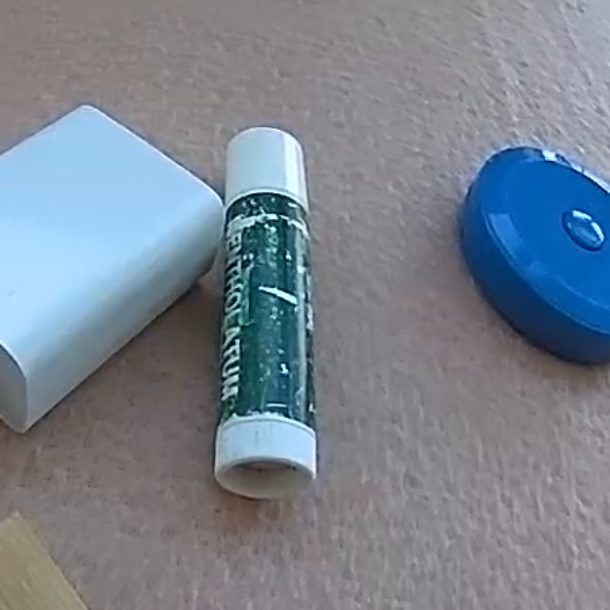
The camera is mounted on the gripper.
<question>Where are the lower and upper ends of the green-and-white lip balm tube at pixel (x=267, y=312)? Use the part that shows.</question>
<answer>(x=263, y=498) and (x=262, y=127)</answer>
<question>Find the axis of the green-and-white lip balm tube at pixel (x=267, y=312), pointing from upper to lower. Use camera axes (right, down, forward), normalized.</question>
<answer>(0.02, 0.83, -0.55)</answer>
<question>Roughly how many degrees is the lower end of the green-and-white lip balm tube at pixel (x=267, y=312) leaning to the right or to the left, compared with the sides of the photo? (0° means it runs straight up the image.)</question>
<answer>0°</answer>
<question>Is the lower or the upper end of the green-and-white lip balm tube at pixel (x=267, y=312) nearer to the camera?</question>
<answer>the lower end</answer>
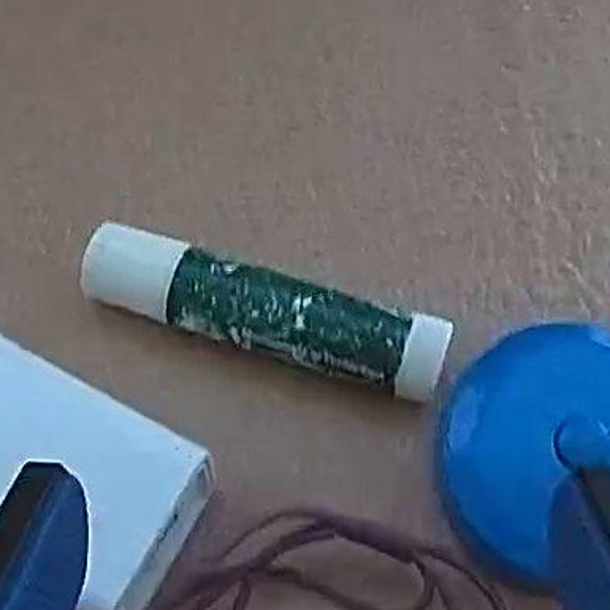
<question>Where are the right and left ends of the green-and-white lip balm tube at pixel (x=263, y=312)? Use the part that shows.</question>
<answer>(x=442, y=368) and (x=84, y=254)</answer>
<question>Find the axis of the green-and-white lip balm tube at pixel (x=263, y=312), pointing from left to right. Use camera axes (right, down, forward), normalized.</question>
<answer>(0.94, 0.29, -0.15)</answer>
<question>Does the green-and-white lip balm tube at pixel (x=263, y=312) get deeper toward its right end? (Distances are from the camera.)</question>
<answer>no</answer>
